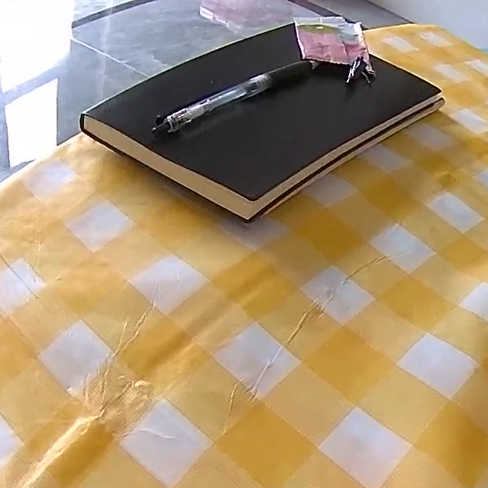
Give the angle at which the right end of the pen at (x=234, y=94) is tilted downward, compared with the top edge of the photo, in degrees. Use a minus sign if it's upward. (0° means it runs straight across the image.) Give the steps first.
Ends: right (x=318, y=64); left (x=153, y=131)
Result: -22
